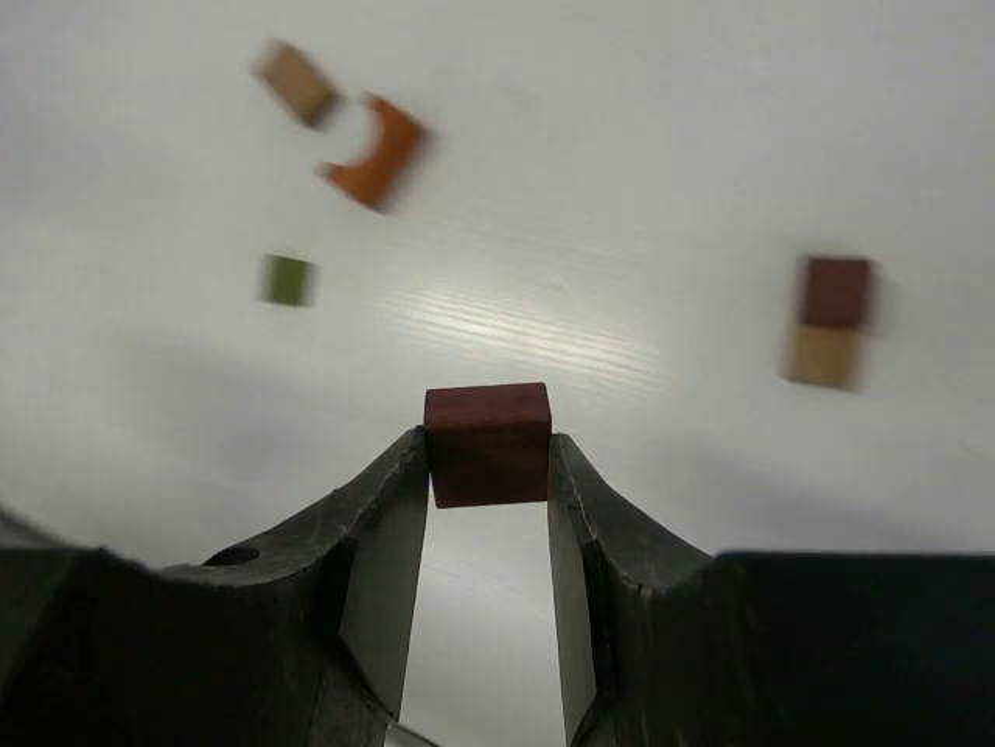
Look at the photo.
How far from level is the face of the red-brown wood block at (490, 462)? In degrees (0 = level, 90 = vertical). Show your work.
Normal (right, down, forward): x=0.03, y=0.55, z=-0.83
Up: x=-0.37, y=-0.07, z=-0.93
Result: 44°
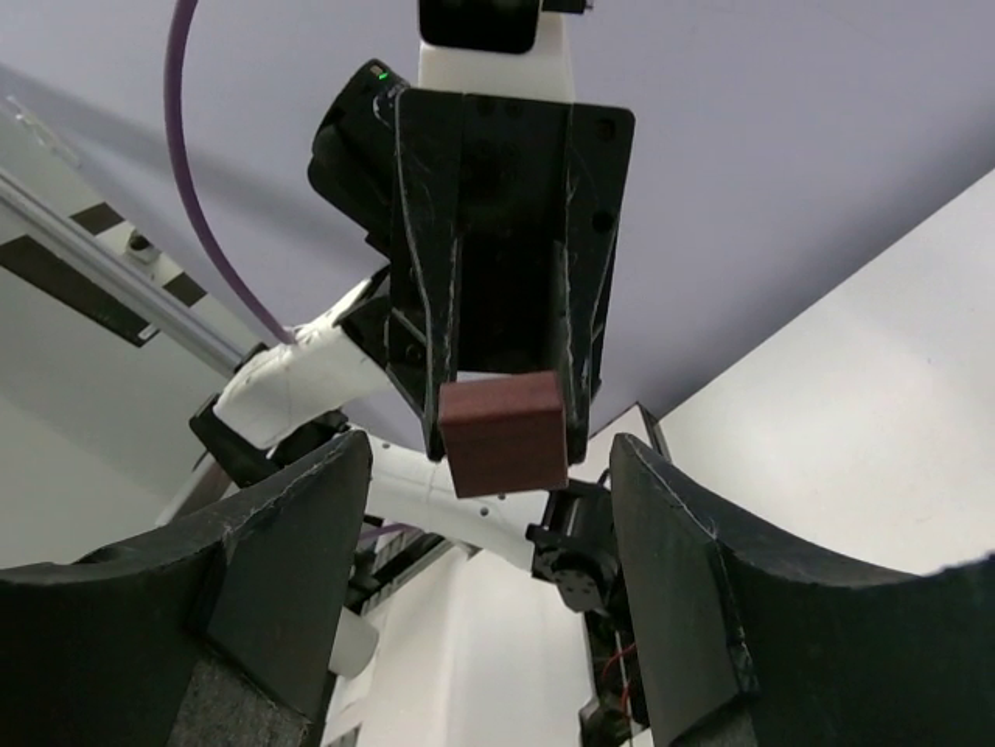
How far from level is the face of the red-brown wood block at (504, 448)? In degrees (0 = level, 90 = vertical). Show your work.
Normal (right, down, forward): x=-0.03, y=0.64, z=-0.77
Up: x=-0.71, y=-0.63, z=-0.31
Result: 82°
